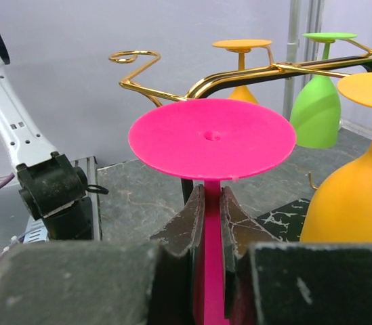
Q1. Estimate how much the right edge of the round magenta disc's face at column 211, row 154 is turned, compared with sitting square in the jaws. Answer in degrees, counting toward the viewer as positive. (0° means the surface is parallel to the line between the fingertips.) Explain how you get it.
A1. Normal (right, down, forward): [-0.07, -0.81, -0.58]
Line between the fingertips: [0.99, 0.00, -0.11]
Result: 0

